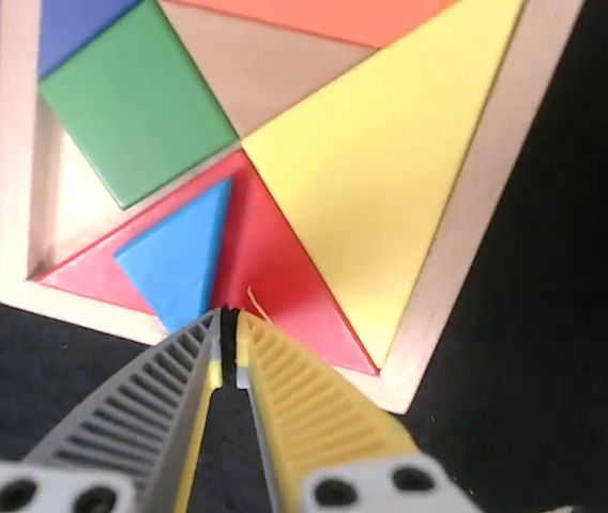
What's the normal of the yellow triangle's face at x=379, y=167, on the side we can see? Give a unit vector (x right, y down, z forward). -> x=-0.05, y=0.31, z=-0.95
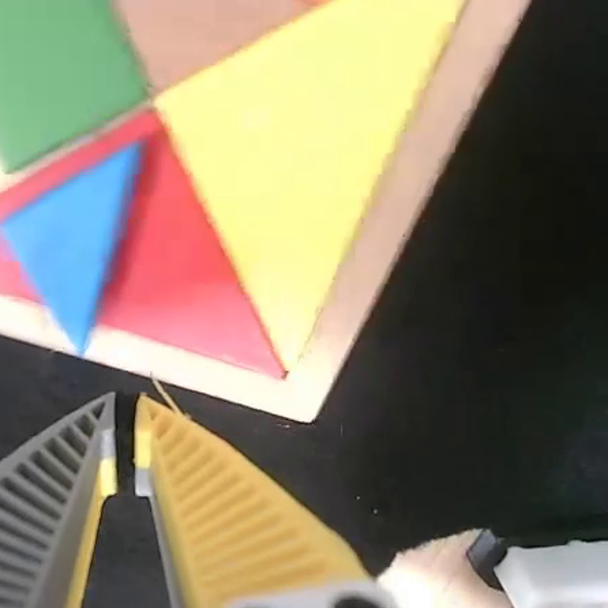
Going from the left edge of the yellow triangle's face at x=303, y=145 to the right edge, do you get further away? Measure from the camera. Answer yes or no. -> yes
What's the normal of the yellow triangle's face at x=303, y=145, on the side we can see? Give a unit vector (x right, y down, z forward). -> x=0.14, y=0.35, z=-0.93
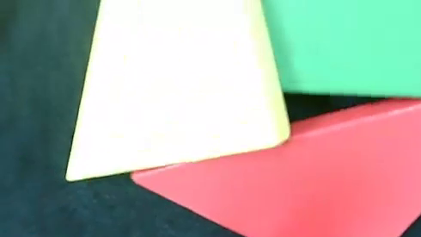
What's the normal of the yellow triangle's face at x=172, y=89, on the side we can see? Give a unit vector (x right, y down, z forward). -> x=-0.36, y=0.26, z=-0.89
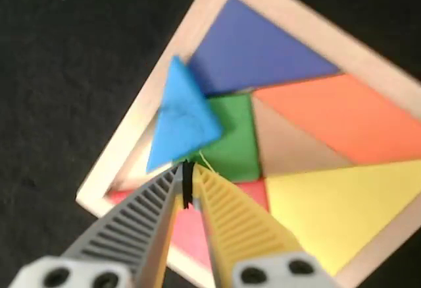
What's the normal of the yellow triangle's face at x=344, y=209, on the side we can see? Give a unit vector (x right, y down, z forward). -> x=-0.13, y=0.20, z=-0.97
